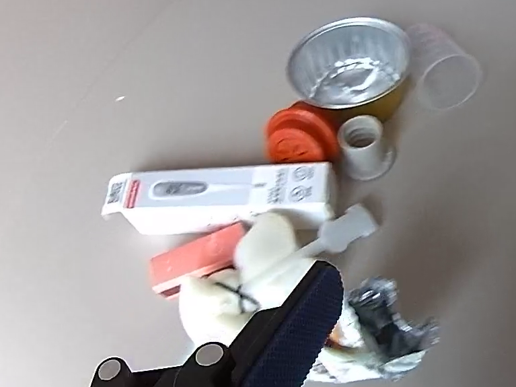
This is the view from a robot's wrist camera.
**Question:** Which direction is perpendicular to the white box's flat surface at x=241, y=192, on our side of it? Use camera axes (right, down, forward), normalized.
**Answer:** x=-0.36, y=-0.48, z=-0.80

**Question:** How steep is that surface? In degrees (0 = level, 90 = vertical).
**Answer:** 2°.

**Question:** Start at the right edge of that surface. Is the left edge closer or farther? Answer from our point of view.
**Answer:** Farther.

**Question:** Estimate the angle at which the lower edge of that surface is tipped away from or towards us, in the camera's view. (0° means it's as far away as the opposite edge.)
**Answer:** 31° towards us.

